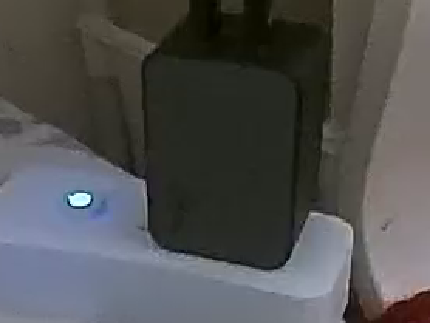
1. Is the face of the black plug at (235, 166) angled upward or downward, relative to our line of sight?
Downward.
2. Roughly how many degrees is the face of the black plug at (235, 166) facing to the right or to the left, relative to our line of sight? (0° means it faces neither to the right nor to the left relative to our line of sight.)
To the left by 16 degrees.
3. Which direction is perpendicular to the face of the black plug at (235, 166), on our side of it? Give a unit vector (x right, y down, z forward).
[-0.25, 0.49, -0.84]
